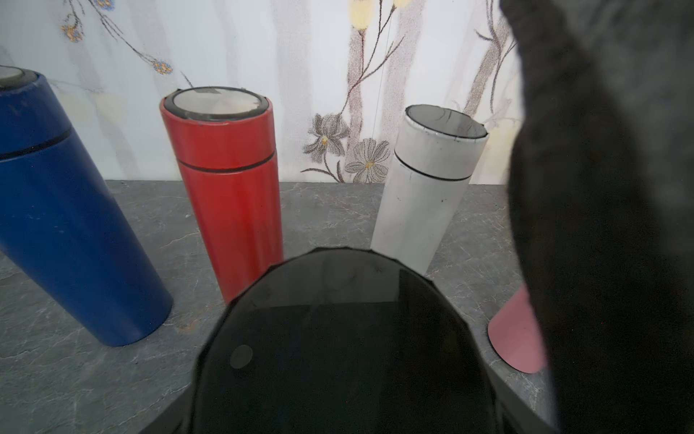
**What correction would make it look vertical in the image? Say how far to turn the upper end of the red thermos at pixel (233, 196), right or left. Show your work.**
Ends: upper (212, 86); lower (251, 294)
Result: turn it 11° right

